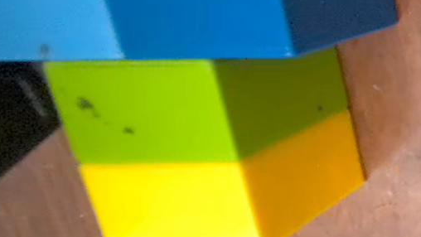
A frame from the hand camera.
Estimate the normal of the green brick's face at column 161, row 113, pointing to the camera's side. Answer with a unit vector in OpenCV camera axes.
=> [-0.63, 0.36, -0.69]
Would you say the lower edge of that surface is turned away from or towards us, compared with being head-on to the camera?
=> away
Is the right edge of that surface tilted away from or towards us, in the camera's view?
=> towards
